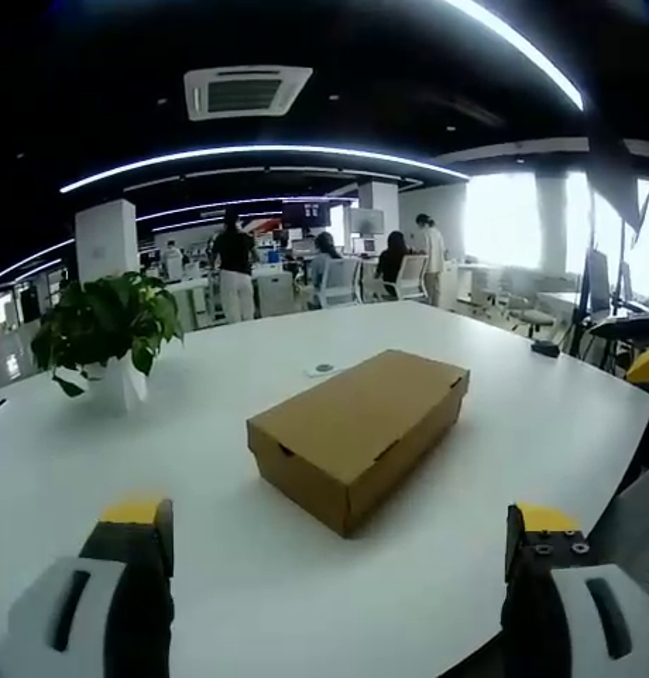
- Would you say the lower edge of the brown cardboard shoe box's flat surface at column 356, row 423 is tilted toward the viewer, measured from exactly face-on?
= yes
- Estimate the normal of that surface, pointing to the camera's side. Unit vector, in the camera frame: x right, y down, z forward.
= [-0.05, -0.95, -0.32]
